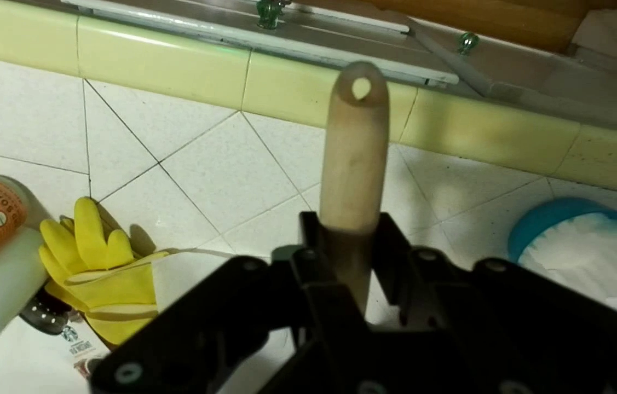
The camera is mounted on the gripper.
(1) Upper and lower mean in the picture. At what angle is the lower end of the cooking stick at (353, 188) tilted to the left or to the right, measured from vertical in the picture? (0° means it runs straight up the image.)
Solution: Left by 3 degrees.
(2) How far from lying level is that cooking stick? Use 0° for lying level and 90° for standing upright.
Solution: 21 degrees.
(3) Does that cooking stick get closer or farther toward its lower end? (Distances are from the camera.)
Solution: Farther.
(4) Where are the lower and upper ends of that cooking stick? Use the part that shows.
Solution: (347, 312) and (360, 62)
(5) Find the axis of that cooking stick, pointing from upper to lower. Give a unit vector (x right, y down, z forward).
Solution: x=-0.03, y=0.98, z=0.20
